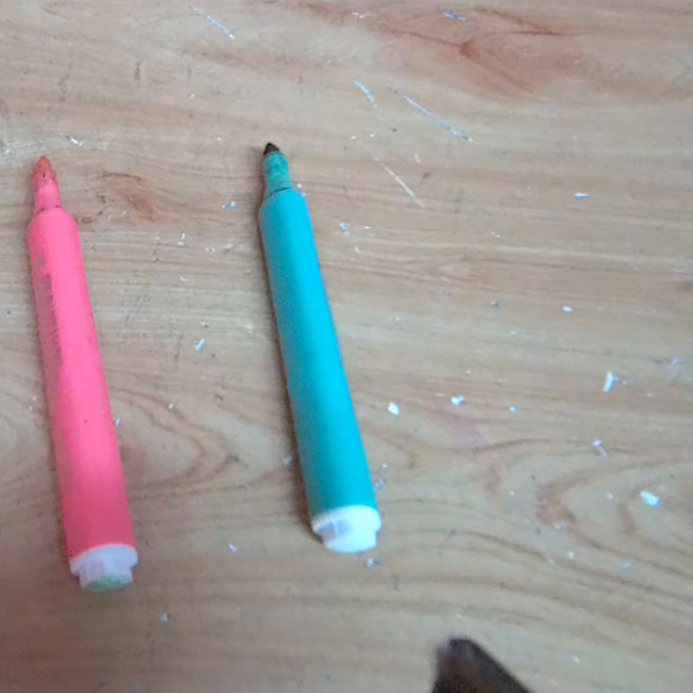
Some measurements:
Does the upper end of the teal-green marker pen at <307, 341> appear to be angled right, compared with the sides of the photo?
no
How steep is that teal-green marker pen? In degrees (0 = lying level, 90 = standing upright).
0 deg
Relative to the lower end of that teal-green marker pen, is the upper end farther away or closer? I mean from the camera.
farther away
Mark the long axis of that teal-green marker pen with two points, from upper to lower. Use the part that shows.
<270, 144> and <348, 552>
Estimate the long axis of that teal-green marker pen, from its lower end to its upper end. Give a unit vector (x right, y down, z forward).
(-0.18, -0.85, 0.50)
